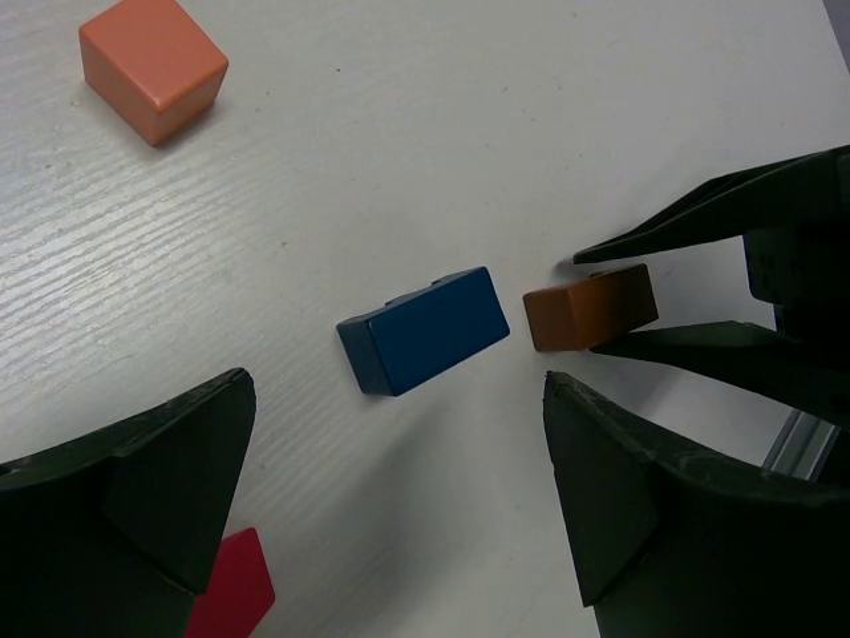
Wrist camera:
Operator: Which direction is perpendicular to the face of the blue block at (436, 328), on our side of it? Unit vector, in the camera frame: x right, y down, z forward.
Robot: [0.51, -0.10, -0.86]
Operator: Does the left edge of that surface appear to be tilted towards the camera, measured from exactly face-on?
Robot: yes
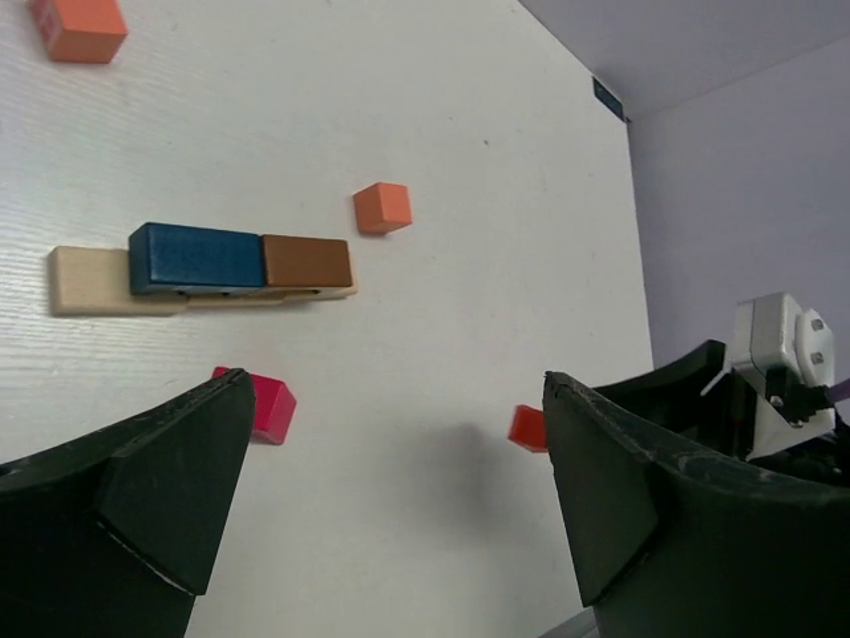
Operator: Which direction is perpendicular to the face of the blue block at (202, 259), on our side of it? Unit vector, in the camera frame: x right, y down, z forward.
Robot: [0.72, -0.14, -0.68]
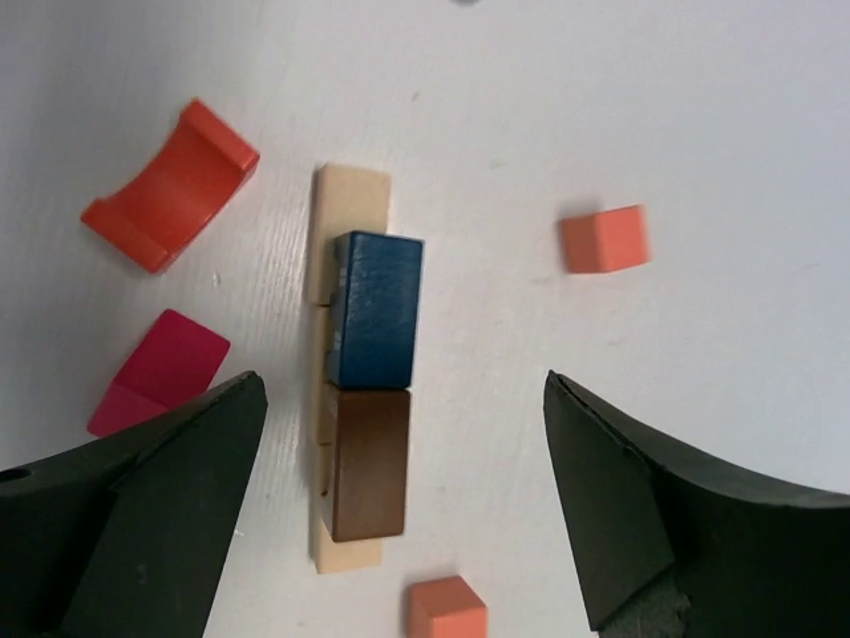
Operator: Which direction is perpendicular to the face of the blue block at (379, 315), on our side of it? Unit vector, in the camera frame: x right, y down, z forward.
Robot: [0.36, 0.06, -0.93]
